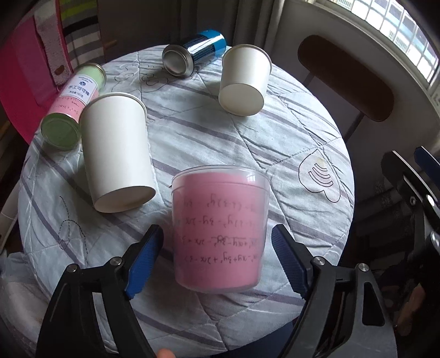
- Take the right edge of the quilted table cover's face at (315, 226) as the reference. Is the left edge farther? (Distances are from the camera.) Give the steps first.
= Normal (right, down, forward): [0.10, -0.45, -0.89]
Result: no
